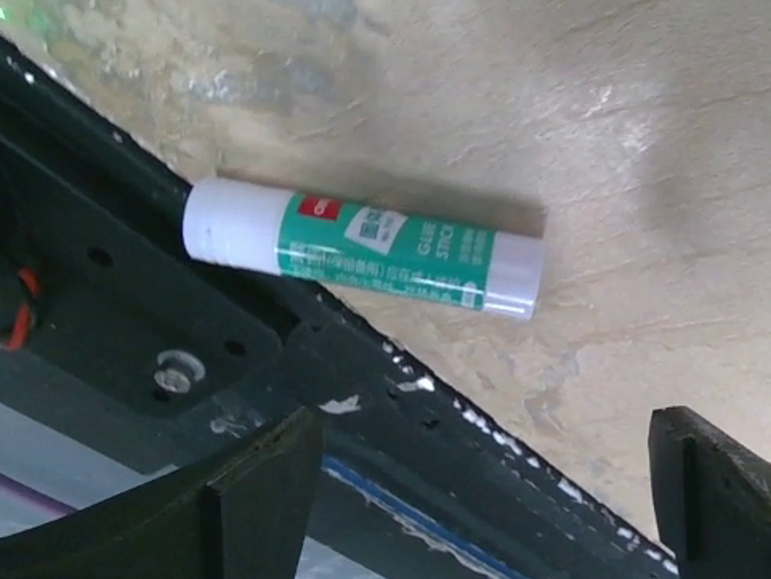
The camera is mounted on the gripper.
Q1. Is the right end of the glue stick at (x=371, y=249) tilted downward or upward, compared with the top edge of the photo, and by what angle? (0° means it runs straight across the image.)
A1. Down by 11 degrees

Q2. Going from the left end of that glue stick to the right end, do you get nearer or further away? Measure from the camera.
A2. Nearer

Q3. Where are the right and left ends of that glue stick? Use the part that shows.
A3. (x=539, y=283) and (x=184, y=211)

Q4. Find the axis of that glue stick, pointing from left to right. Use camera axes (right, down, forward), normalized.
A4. [0.97, 0.20, -0.15]

